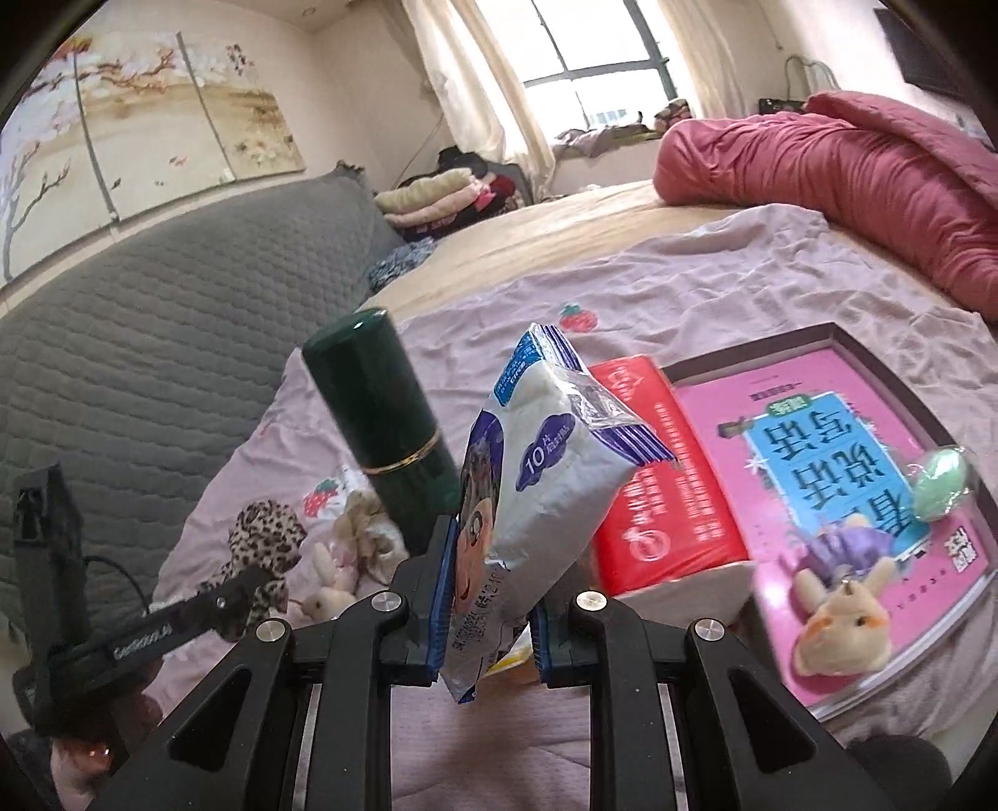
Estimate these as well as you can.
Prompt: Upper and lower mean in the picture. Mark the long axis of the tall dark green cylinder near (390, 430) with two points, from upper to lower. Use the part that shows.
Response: (342, 318) and (445, 541)

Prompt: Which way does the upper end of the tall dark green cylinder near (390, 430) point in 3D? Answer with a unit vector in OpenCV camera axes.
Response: x=-0.29, y=-0.88, z=-0.38

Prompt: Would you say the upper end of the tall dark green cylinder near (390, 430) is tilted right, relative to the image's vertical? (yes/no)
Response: no

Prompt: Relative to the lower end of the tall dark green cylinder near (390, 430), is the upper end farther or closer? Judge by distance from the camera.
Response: closer

